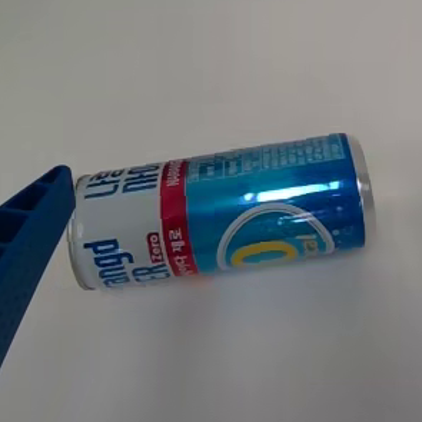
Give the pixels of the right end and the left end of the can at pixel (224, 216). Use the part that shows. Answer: (370, 188) and (68, 245)
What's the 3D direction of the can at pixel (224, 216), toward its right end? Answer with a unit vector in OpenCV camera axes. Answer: x=0.97, y=-0.16, z=-0.16
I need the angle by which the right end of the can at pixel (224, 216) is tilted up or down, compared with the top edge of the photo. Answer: 11 degrees up.
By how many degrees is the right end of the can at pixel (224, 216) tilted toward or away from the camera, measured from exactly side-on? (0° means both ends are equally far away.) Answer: 9 degrees toward.
